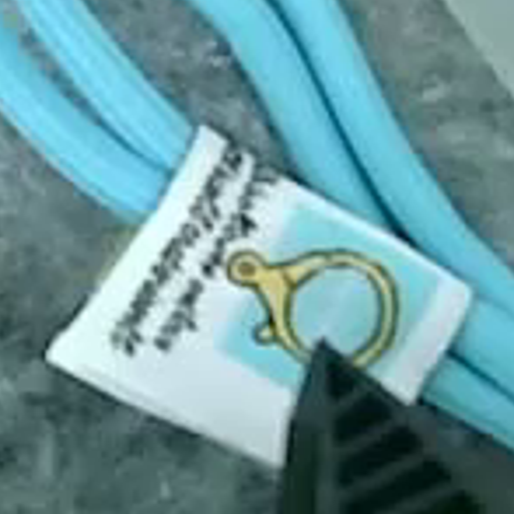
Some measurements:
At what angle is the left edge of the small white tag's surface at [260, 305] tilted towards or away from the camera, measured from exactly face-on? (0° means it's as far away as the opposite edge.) towards by 7°
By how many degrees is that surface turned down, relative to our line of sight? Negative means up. -8
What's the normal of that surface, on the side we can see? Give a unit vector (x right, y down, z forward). [0.11, -0.17, -0.98]
